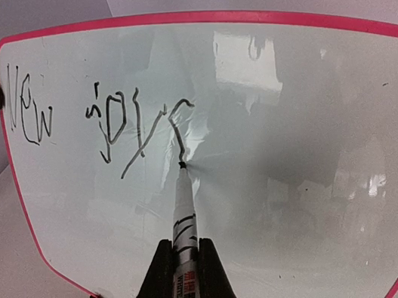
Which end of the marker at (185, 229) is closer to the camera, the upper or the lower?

Lower

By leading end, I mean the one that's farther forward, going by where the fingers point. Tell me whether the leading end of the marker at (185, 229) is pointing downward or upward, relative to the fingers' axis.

Down

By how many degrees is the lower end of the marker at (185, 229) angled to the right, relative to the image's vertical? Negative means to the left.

1

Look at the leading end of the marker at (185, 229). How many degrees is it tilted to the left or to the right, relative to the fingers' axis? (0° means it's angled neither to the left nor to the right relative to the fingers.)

Left by 1 degree

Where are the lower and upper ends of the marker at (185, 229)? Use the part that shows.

(186, 297) and (184, 161)

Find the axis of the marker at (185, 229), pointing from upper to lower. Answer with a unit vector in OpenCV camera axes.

(0.06, 0.40, -0.91)

